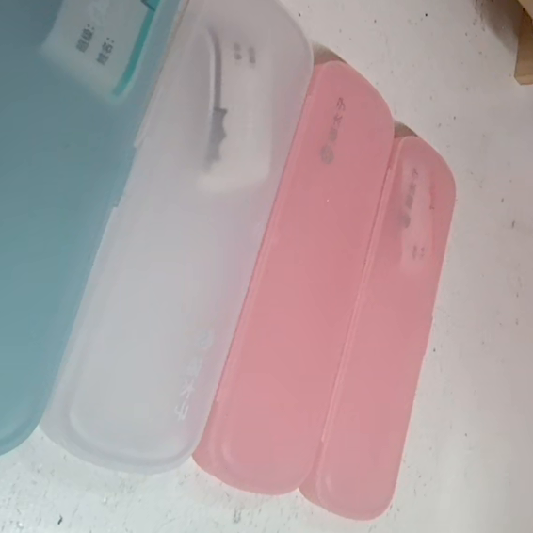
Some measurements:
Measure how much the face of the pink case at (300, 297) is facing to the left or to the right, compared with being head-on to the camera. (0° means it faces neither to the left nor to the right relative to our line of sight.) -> 43 degrees right.
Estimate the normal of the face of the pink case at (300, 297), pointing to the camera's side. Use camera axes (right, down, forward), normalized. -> (0.64, 0.06, -0.76)
